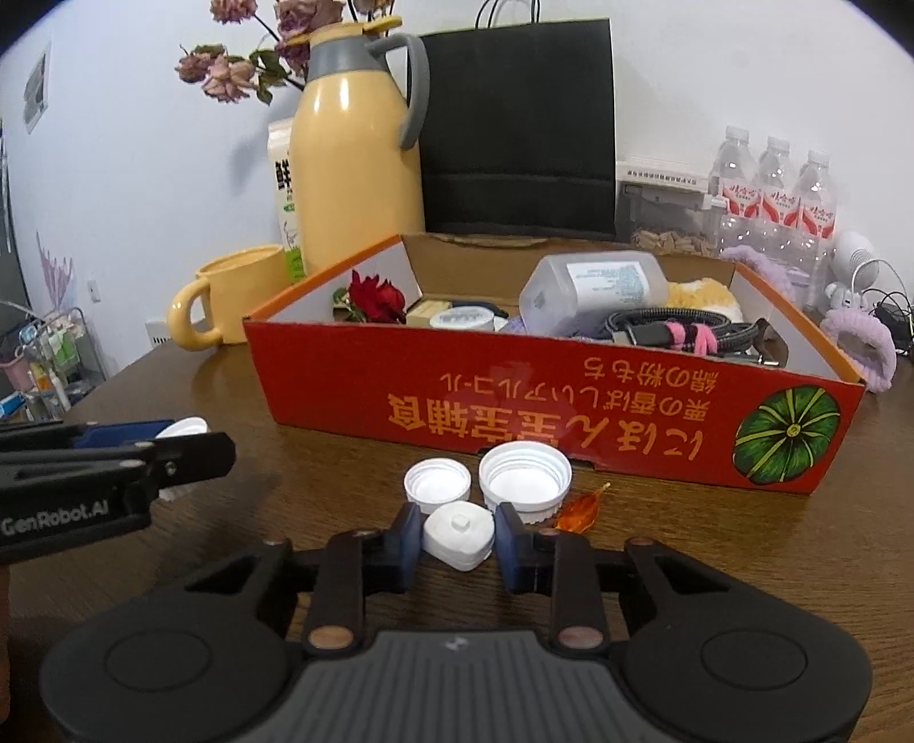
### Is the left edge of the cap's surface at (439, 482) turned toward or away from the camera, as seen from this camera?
Away.

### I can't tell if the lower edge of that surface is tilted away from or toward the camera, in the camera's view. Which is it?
Toward.

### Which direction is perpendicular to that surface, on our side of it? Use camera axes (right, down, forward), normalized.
[-0.10, -0.86, -0.49]

